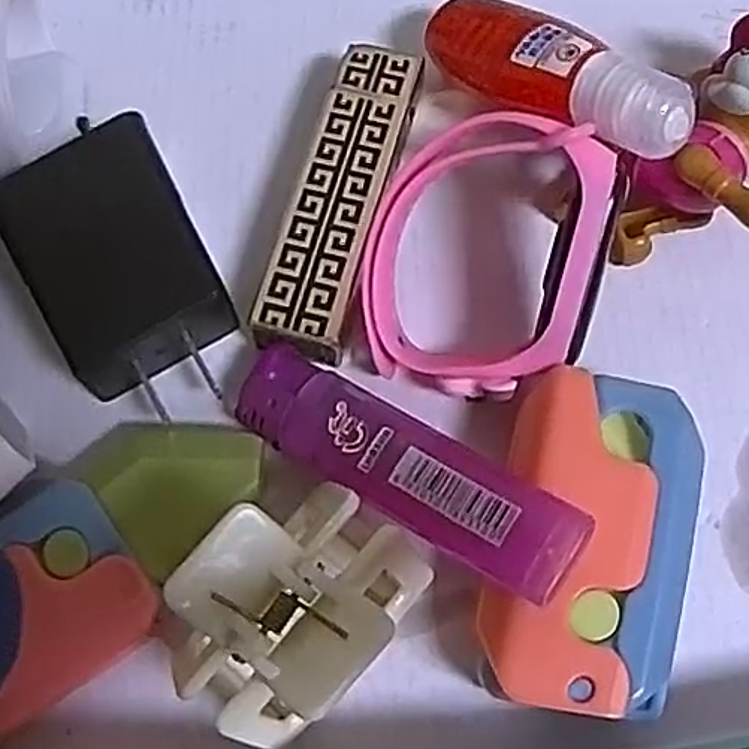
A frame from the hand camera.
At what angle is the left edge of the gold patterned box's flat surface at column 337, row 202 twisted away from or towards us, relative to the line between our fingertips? 1° away
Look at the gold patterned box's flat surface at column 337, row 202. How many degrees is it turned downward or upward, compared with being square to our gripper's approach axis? 39° up
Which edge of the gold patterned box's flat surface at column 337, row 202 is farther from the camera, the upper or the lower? Upper
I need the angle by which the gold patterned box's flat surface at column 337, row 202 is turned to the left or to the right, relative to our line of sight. 4° left
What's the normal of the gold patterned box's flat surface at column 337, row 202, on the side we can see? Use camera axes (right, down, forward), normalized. (-0.03, -0.32, -0.95)
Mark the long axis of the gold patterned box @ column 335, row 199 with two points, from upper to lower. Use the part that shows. column 387, row 47 and column 285, row 351
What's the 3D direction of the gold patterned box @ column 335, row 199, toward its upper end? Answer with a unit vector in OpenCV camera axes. (0.26, -0.92, 0.30)
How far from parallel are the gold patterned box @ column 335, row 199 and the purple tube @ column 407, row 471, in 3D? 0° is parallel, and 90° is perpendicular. 70°
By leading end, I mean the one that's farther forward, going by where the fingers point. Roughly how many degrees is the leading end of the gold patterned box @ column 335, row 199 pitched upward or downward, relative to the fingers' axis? 51° up
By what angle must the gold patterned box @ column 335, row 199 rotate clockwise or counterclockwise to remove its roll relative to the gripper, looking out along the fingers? Turn it 19° CCW
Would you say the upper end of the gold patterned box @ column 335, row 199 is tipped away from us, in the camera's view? Yes
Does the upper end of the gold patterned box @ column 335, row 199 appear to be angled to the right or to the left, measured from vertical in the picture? Right
